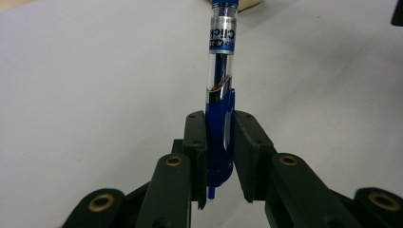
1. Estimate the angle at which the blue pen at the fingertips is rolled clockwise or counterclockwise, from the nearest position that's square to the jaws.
0°
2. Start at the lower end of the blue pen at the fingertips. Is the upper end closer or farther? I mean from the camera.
Closer
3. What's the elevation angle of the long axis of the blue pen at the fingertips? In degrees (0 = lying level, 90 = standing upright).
49°
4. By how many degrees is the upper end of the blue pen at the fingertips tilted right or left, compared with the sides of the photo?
Right by 1°
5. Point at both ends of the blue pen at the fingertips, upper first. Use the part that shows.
<222, 0> and <217, 199>
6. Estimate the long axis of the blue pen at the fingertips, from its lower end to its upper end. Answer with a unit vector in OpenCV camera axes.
(0.00, -0.96, -0.26)
